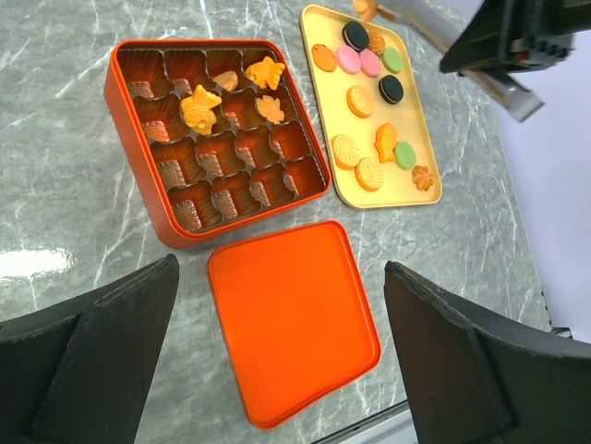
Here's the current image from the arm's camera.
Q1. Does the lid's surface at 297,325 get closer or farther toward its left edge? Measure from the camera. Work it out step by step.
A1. Normal (right, down, forward): x=0.52, y=-0.23, z=-0.82
Result: Closer.

